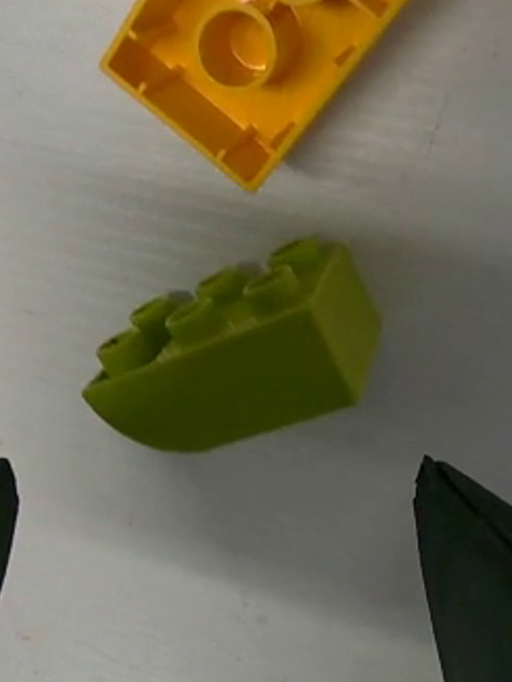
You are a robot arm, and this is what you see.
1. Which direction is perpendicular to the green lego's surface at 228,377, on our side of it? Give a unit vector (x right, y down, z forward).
[-0.25, 0.43, -0.86]
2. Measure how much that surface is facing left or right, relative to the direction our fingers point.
left by 16°
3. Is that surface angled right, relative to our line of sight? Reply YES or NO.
NO
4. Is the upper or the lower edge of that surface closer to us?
the upper edge
